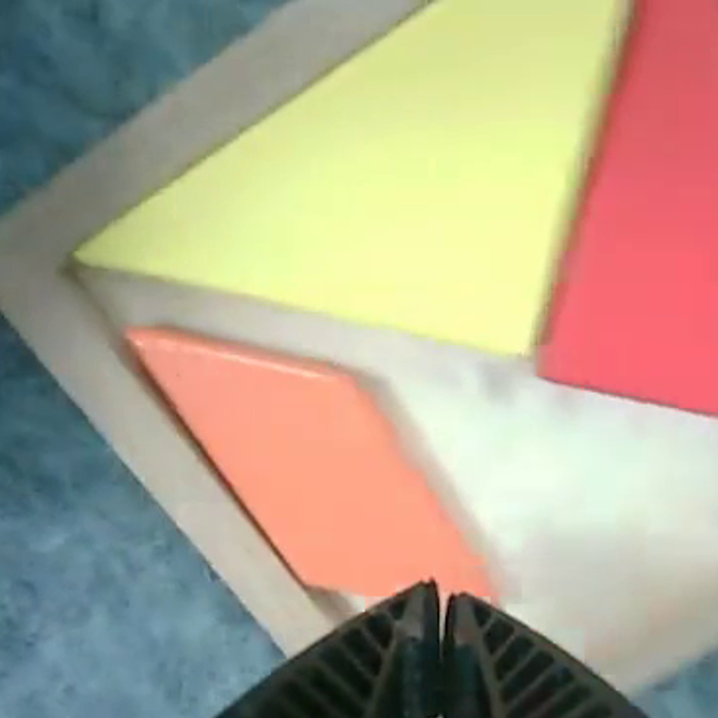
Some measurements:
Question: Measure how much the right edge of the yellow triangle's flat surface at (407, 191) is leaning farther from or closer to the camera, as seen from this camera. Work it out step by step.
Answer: Normal (right, down, forward): (-0.10, 0.19, -0.98)
Result: 3° closer to the camera

